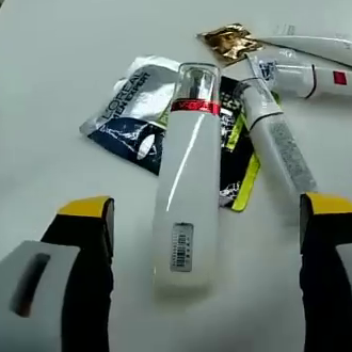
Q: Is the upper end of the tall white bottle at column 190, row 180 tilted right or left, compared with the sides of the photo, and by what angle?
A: right by 4°
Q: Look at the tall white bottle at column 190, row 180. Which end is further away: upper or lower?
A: upper
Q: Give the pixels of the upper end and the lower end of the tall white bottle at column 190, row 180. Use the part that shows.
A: column 200, row 62 and column 182, row 295
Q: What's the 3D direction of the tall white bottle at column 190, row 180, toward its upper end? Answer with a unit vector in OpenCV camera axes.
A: x=0.11, y=-0.95, z=0.28
